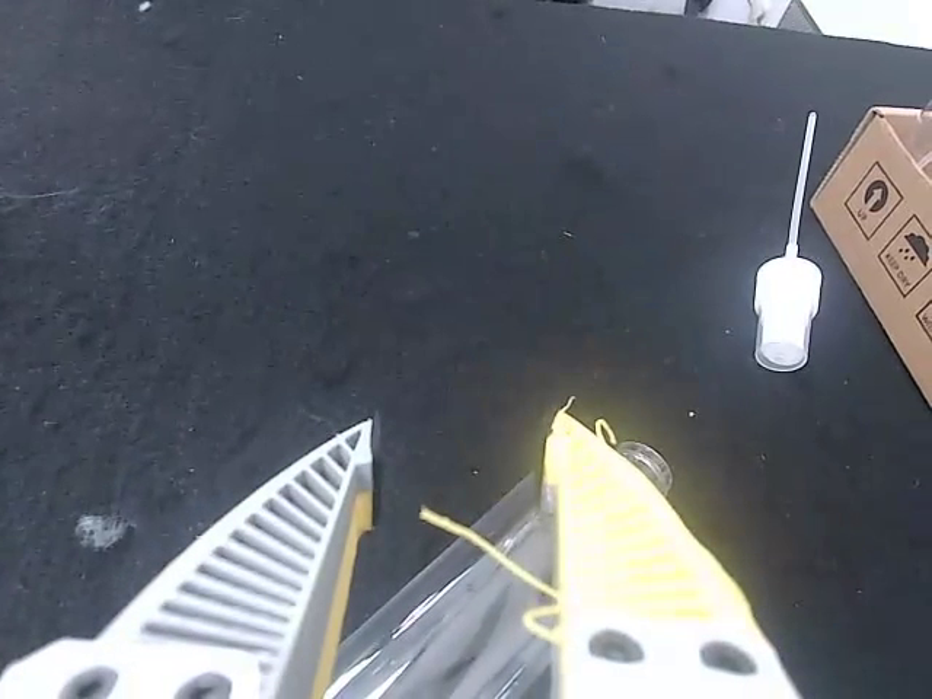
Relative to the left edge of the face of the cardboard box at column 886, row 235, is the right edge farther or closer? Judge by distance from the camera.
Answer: Closer.
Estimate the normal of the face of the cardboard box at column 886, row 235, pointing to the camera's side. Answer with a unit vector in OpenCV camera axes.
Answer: [-0.99, -0.01, -0.10]
